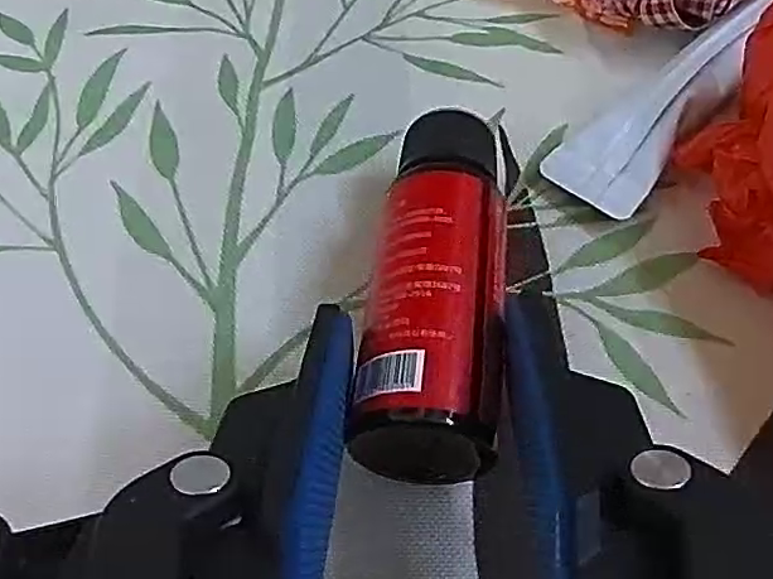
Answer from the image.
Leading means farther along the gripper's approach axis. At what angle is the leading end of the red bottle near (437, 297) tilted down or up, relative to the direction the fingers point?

25 degrees up

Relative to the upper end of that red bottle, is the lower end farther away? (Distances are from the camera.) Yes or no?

no

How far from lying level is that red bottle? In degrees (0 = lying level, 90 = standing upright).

6 degrees

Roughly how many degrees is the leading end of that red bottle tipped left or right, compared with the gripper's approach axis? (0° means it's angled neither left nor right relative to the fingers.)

6 degrees right

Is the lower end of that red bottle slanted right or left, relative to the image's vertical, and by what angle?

6 degrees left

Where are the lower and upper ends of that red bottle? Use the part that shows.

(418, 484) and (456, 109)

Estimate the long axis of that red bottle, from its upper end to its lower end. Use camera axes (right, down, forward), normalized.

(-0.12, 0.78, -0.61)

